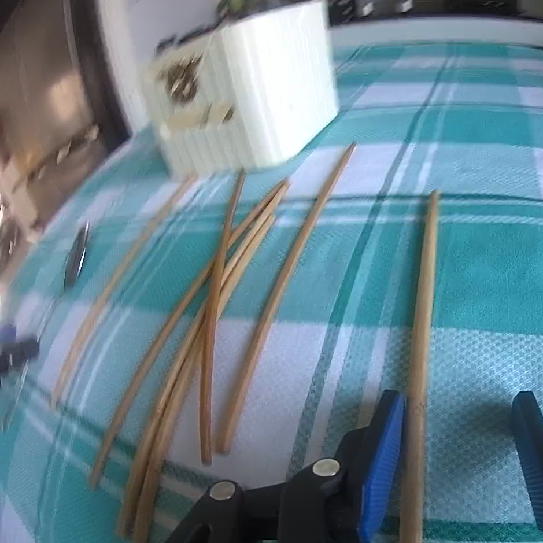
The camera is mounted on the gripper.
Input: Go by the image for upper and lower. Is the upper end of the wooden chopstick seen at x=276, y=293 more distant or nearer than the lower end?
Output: More distant.
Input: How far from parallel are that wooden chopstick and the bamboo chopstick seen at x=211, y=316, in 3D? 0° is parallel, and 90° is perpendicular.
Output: 21 degrees.
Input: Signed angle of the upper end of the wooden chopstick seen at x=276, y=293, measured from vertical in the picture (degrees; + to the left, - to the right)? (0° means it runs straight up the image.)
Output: -23
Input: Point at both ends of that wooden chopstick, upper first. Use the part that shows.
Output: x=354, y=142 and x=223, y=453
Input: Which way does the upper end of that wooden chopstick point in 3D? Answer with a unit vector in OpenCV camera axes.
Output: [0.36, -0.72, 0.59]
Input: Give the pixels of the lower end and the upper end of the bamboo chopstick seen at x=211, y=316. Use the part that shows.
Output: x=207, y=464 and x=242, y=170
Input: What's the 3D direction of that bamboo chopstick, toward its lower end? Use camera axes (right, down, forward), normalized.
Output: [-0.02, 0.69, -0.72]
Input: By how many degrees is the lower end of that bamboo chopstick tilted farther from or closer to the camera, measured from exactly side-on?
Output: Closer to the camera by 47 degrees.
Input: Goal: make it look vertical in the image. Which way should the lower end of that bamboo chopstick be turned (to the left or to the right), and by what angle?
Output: Turn it to the right by 7 degrees.
